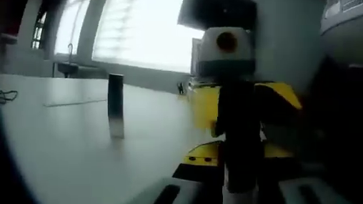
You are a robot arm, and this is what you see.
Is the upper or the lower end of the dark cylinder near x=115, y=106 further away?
the lower end
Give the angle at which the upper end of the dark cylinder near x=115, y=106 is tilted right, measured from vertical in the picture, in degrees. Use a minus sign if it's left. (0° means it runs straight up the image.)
0
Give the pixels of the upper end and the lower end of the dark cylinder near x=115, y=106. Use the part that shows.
x=117, y=74 and x=117, y=138
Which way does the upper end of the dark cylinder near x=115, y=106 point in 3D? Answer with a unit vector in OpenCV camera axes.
[0.11, -0.97, -0.20]
